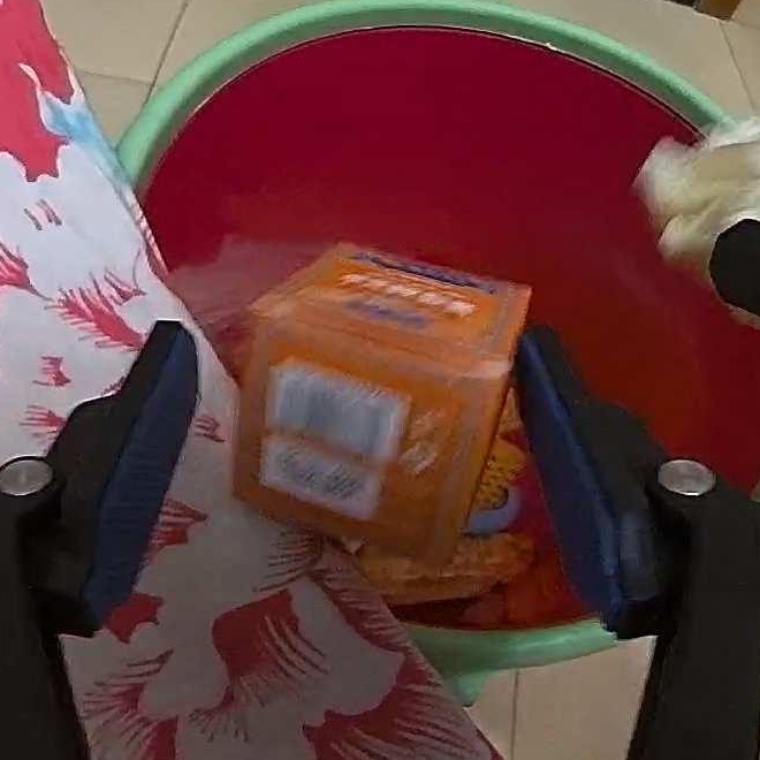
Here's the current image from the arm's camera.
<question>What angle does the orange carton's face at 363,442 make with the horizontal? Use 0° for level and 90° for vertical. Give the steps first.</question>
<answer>Normal (right, down, forward): [-0.29, 0.40, -0.87]
Up: [0.20, -0.36, -0.91]
Result: 54°.</answer>
